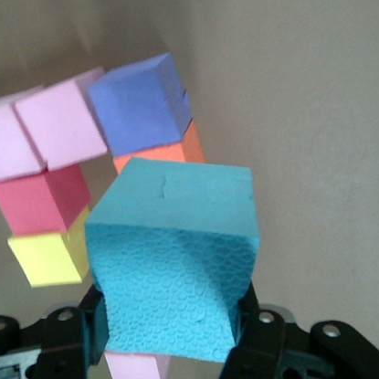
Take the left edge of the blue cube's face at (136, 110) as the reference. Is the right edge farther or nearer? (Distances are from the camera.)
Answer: Nearer.
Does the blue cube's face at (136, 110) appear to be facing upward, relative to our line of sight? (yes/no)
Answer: No.
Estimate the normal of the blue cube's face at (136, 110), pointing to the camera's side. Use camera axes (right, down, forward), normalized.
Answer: (-0.13, 0.51, -0.85)
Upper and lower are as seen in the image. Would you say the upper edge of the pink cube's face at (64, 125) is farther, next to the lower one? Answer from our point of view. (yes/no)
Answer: No.
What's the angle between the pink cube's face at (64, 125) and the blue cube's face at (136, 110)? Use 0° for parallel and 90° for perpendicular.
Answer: 1°.
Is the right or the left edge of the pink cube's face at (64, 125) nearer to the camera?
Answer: The right edge.
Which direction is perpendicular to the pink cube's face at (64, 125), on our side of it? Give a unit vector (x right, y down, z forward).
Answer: (-0.13, 0.53, -0.84)
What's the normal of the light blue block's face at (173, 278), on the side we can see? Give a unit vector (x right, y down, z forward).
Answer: (-0.08, 0.41, -0.91)
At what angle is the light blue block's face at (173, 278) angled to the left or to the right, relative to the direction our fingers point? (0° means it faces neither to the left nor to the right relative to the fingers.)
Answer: 4° to the left.
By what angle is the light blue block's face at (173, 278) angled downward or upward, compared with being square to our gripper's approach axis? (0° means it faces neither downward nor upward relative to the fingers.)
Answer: 15° downward.
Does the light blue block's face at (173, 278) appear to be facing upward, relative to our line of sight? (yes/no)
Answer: No.
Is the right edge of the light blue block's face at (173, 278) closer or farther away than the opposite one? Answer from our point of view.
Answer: Closer.
